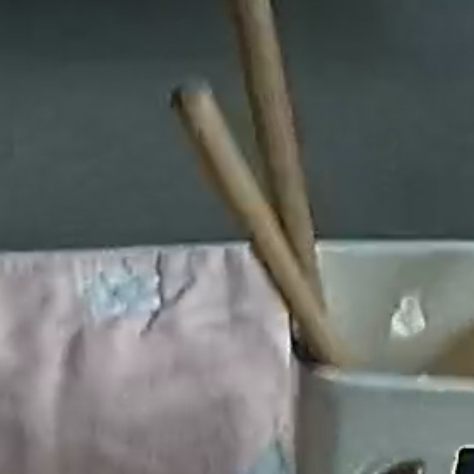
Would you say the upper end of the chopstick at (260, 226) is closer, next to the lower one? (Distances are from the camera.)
Yes.

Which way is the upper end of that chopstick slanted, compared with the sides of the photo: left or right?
Left.

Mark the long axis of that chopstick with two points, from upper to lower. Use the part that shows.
(182, 85) and (341, 366)

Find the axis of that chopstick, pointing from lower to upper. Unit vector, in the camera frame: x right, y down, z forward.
x=-0.37, y=-0.62, z=-0.69

